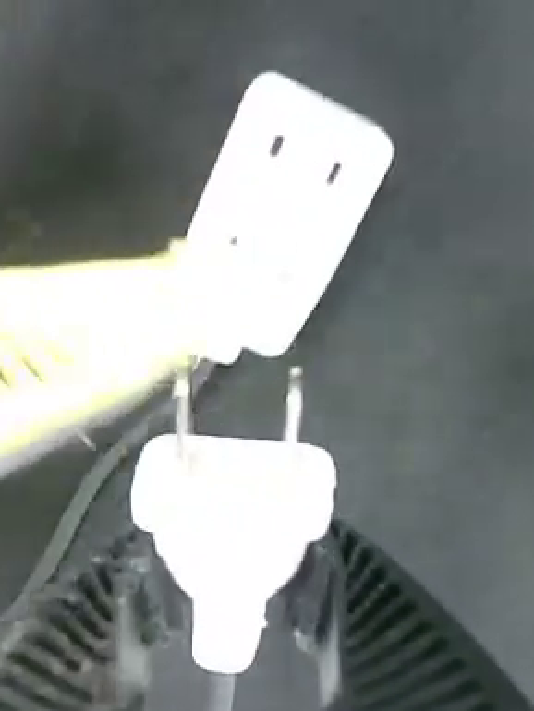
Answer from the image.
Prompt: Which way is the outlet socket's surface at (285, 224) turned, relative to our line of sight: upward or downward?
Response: down

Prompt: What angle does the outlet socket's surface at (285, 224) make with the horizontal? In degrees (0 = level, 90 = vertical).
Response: 3°

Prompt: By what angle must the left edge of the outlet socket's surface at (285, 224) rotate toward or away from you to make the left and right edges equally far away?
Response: 0°

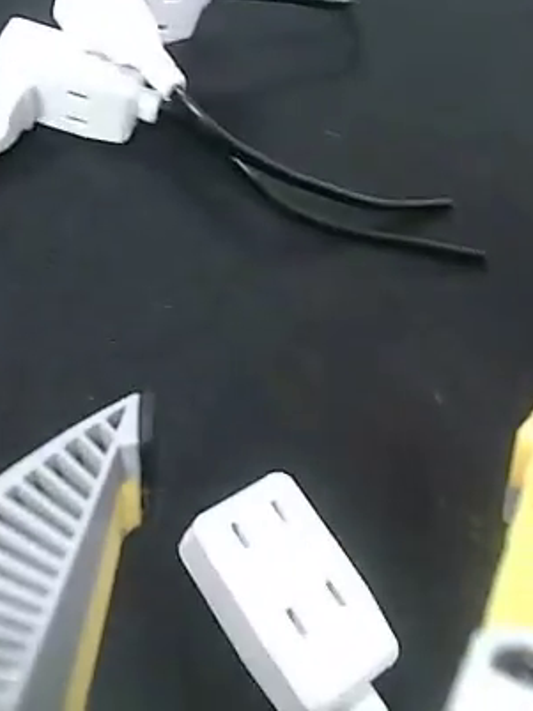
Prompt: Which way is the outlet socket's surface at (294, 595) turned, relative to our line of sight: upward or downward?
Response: up

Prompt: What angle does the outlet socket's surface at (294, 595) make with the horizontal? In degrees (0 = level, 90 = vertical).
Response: 4°

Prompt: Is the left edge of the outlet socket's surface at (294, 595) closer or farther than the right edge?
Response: closer

